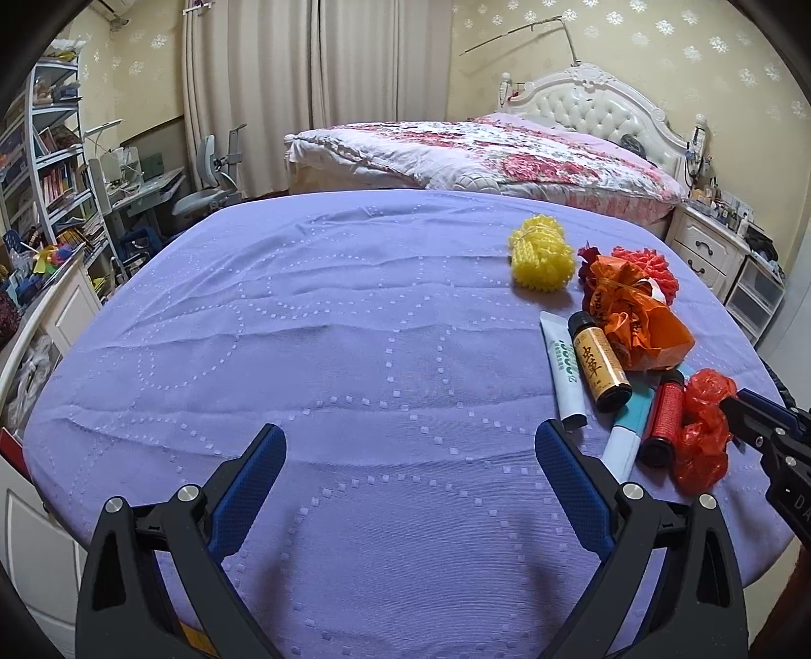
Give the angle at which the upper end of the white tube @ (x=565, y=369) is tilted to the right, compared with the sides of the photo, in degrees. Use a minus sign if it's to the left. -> -12
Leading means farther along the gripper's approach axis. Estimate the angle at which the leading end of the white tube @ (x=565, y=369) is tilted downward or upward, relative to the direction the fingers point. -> Up by 23°
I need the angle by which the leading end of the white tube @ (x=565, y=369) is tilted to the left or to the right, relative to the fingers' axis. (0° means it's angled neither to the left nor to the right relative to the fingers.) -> Right by 14°
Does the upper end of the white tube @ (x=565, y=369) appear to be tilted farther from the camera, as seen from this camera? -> Yes
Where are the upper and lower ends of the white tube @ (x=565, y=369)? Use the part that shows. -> (x=550, y=309) and (x=576, y=430)
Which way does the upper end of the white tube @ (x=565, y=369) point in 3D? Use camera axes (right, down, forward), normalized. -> [0.23, -0.58, 0.78]
